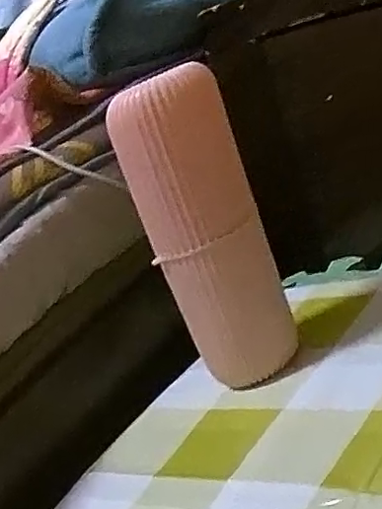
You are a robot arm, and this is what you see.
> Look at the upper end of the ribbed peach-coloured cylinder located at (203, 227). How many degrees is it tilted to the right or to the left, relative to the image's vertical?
to the left by 19°
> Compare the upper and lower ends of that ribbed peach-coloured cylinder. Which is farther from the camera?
the lower end
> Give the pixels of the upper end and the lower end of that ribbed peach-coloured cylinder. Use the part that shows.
(155, 75) and (261, 381)
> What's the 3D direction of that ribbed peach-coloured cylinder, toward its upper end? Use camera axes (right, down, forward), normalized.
(-0.37, -0.88, -0.28)
